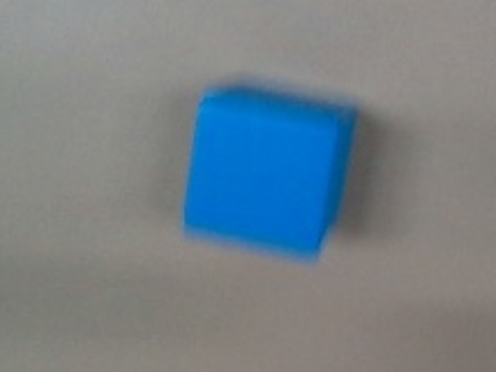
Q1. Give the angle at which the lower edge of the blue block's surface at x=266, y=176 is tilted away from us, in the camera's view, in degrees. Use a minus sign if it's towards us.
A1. 14

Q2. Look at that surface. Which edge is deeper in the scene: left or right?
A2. left

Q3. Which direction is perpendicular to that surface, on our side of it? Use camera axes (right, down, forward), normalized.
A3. (-0.18, 0.25, -0.95)

